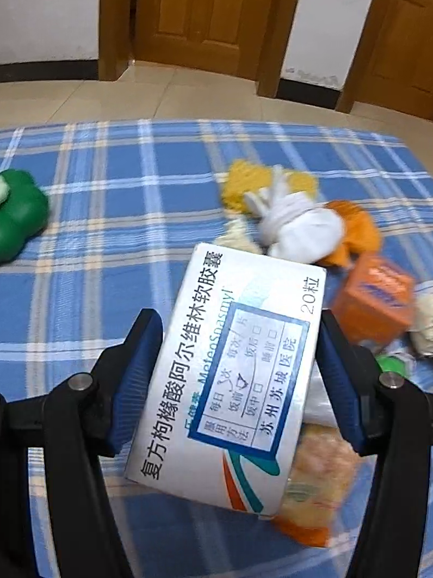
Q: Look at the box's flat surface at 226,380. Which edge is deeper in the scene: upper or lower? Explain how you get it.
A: Normal (right, down, forward): [0.00, -0.41, -0.91]
Result: The upper edge.
